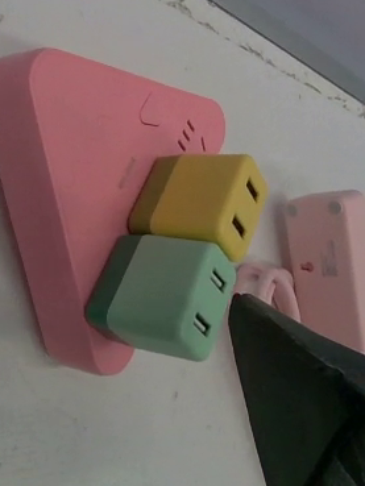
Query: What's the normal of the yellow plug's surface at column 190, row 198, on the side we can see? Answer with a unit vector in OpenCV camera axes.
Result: (-0.37, -0.54, -0.76)
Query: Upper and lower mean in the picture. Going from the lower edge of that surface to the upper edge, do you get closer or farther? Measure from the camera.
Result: Farther.
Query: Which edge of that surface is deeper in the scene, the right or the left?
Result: The left edge.
